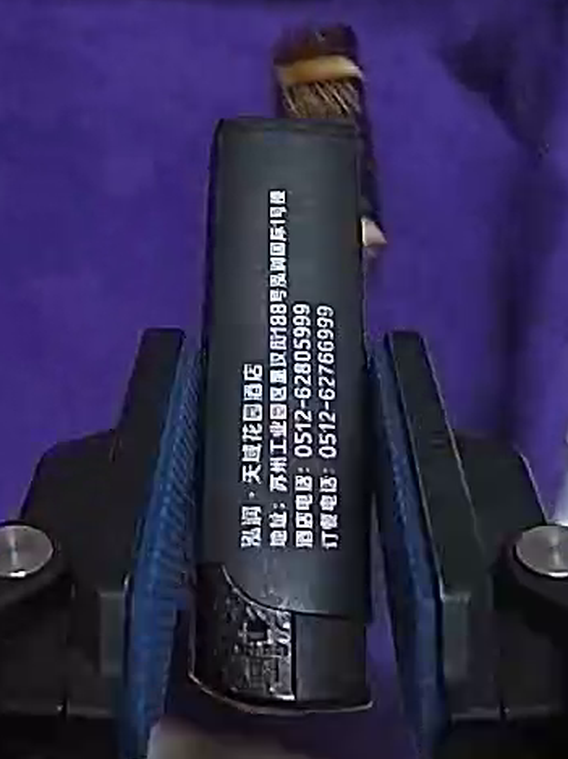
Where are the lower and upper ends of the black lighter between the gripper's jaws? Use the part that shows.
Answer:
(x=284, y=710) and (x=289, y=120)
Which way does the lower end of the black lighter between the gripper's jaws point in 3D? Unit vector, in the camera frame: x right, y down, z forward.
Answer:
[-0.01, 0.97, -0.26]
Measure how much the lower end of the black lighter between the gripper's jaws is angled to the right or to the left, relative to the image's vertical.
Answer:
0°.
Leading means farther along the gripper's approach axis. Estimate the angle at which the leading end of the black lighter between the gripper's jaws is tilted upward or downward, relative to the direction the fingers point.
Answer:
45° upward.
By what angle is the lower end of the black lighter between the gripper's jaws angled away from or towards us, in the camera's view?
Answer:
14° towards us.
